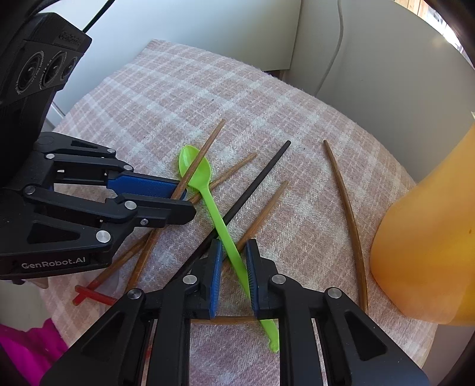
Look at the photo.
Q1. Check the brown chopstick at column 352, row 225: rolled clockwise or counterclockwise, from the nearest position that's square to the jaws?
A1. Counterclockwise.

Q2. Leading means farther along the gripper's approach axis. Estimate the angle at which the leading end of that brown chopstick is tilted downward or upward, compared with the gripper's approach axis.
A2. 55° upward.

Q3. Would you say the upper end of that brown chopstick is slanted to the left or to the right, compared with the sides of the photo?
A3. To the left.

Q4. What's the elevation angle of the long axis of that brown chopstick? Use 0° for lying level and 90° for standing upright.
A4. 2°.

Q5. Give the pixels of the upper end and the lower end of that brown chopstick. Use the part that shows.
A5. column 323, row 140 and column 363, row 314

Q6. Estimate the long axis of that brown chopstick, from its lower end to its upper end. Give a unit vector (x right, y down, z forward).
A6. x=-0.14, y=-0.92, z=0.36

